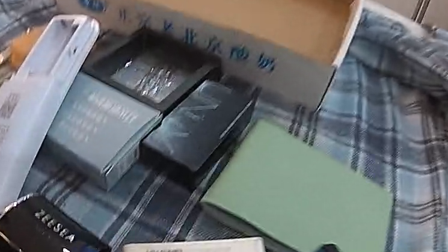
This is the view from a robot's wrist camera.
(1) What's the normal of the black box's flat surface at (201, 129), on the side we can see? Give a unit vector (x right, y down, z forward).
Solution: x=0.16, y=-0.70, z=-0.70
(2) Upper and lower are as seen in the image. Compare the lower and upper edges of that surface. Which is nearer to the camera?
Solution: The lower edge.
